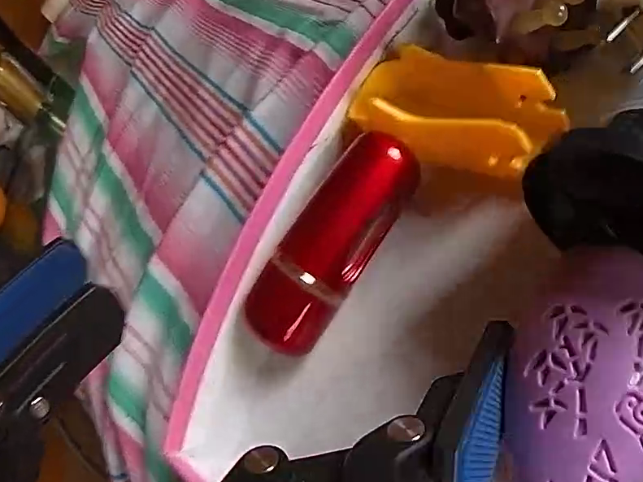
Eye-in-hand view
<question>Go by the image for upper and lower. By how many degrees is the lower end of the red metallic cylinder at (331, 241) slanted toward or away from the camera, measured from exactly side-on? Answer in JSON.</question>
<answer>{"direction": "toward", "degrees": 4}</answer>
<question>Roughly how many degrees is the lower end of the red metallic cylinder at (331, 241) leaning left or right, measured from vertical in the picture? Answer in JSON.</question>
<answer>{"direction": "left", "degrees": 33}</answer>
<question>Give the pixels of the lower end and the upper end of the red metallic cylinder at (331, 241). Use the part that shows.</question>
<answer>(268, 347) and (402, 139)</answer>
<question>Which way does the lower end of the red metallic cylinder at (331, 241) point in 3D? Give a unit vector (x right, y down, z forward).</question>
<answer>x=-0.56, y=0.82, z=-0.06</answer>
